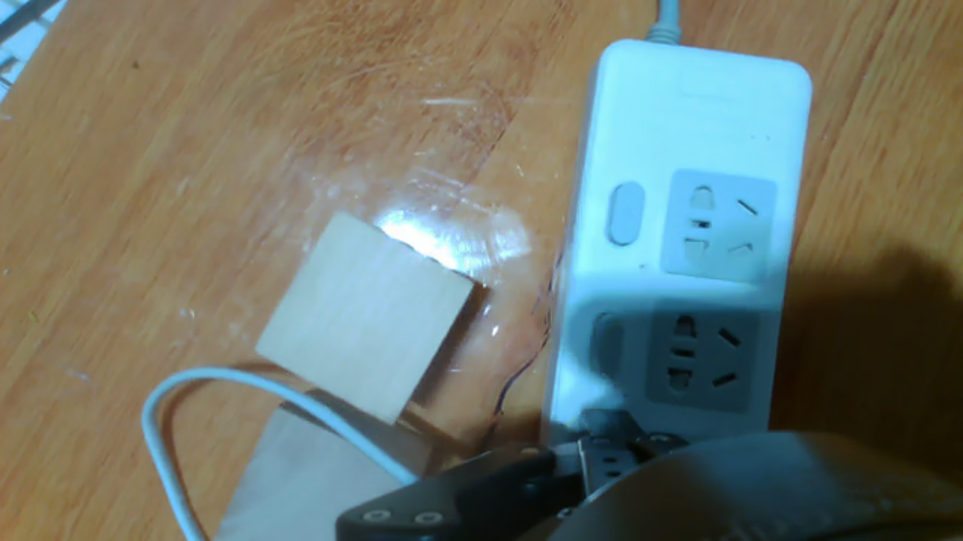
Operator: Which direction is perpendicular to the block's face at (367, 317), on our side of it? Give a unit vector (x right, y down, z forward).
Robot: [0.00, -0.03, -1.00]
